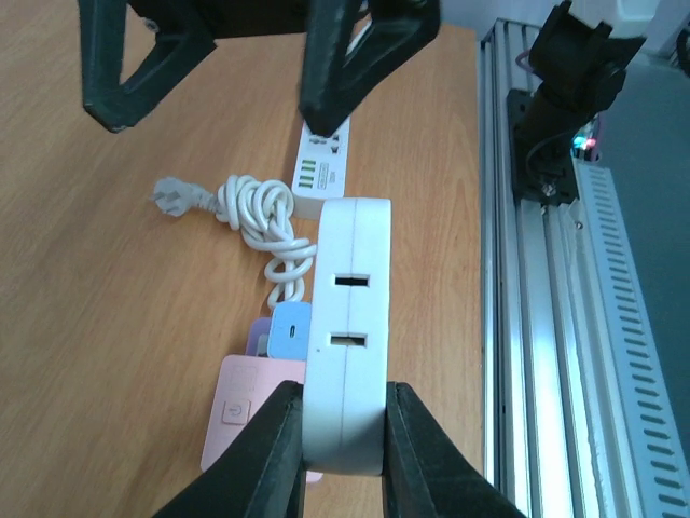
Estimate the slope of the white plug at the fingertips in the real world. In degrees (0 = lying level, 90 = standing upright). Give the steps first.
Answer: Ends: lower (342, 473); upper (358, 198)
Axis, upper to lower (right, down, forward): (-0.06, 0.94, -0.33)
Up: (0.11, -0.57, -0.82)
Result: 16 degrees
